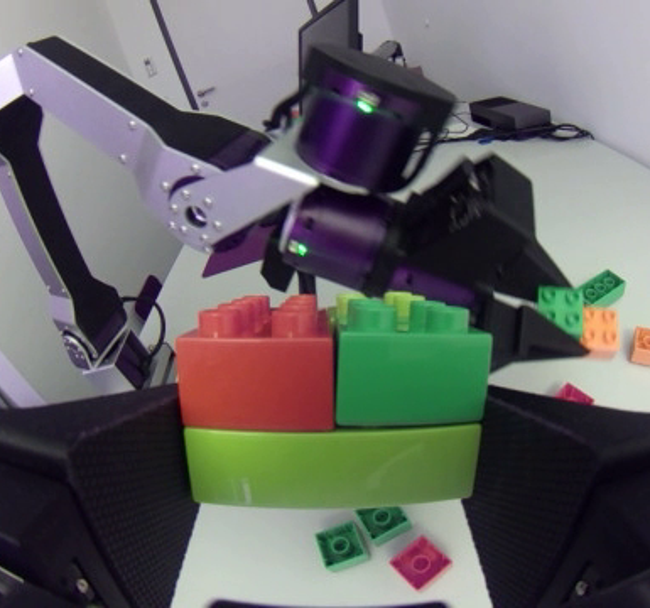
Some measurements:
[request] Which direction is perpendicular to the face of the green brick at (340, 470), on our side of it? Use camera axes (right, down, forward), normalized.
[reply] (0.01, 0.13, -0.99)
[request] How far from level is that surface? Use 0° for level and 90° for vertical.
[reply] 61°
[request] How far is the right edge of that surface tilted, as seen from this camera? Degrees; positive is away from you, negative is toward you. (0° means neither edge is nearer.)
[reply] 3
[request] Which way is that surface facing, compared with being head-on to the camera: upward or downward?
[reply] down
